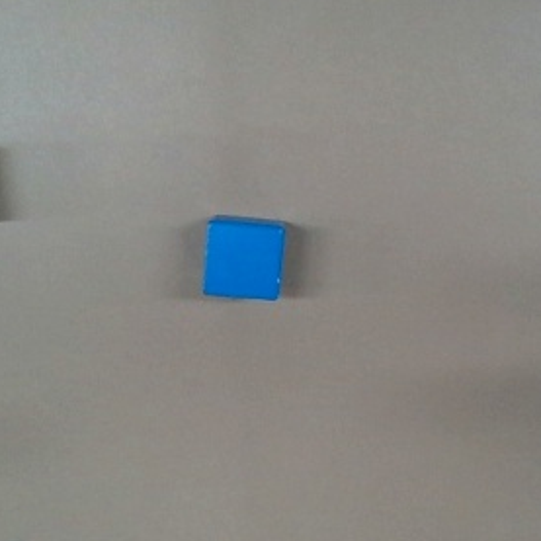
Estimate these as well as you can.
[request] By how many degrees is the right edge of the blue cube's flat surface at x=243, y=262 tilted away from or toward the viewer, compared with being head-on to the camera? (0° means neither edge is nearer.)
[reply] Toward the viewer by 11°
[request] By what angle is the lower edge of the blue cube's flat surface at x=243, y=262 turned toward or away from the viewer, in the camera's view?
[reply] Away from the viewer by 7°
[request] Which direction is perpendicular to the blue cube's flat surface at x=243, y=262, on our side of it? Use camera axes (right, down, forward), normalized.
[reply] x=-0.15, y=0.13, z=-0.98
